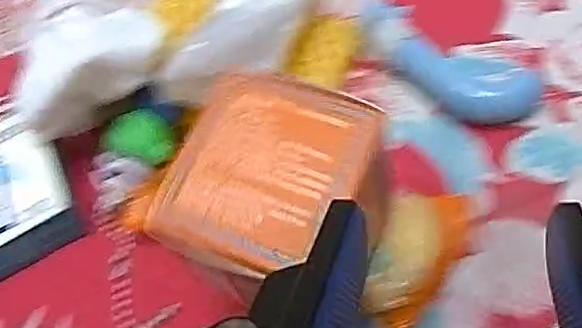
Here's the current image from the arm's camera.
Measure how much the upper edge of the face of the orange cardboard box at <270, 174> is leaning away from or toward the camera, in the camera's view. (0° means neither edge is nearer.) Away by 24 degrees.
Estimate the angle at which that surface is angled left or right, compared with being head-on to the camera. Left by 15 degrees.
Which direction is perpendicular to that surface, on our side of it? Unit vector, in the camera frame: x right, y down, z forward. [-0.21, -0.40, -0.89]
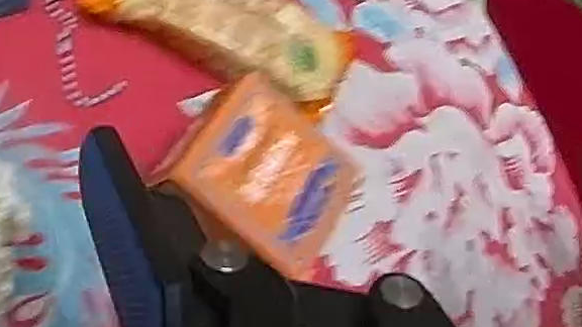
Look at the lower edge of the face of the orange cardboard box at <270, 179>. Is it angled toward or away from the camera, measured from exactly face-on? Toward.
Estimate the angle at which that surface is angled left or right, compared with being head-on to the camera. Right by 34 degrees.
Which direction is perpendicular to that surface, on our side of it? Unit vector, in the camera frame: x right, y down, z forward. [0.54, -0.39, -0.75]
